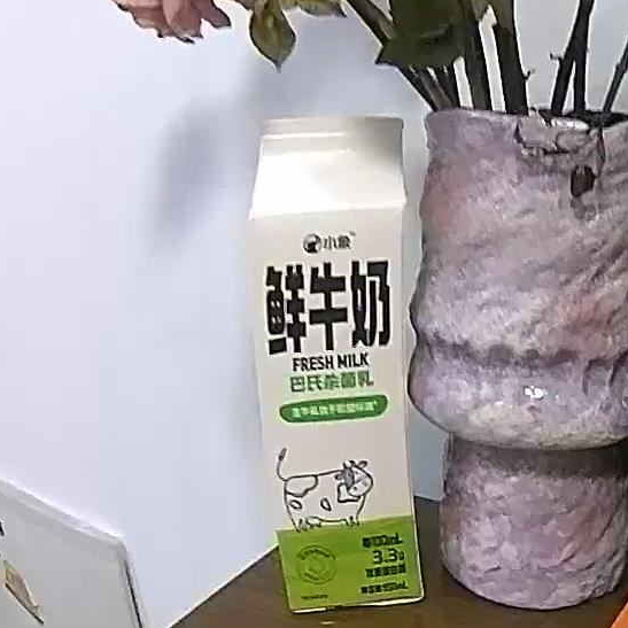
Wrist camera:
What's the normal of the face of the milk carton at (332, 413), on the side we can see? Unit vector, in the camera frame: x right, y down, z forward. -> [-0.04, 0.23, -0.97]
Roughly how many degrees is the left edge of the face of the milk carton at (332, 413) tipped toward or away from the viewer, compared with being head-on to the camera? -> 1° away
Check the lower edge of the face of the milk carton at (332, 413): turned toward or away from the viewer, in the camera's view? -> away
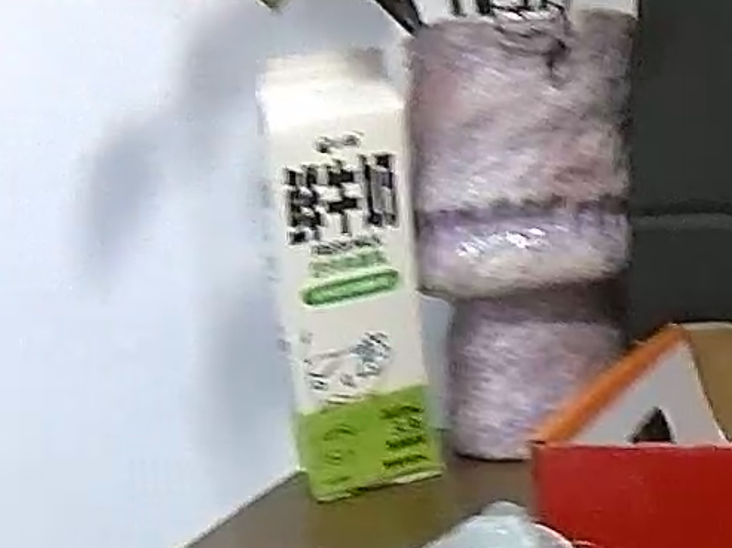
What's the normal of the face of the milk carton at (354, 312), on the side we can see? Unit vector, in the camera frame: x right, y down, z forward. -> [0.16, 0.04, -0.99]
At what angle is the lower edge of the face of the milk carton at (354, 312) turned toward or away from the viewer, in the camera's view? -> 4° away
